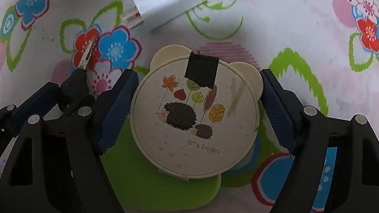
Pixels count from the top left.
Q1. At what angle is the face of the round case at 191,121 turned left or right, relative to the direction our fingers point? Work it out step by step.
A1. Normal (right, down, forward): x=-0.06, y=-0.07, z=-1.00
Fingers: x=0.04, y=-0.64, z=0.77
Result: Left by 2°

